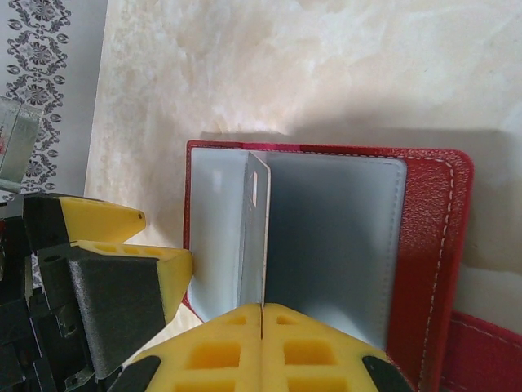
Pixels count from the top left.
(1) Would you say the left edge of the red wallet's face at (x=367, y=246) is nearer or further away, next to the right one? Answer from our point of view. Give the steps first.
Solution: Normal (right, down, forward): (-0.74, 0.04, -0.67)
Result: further away
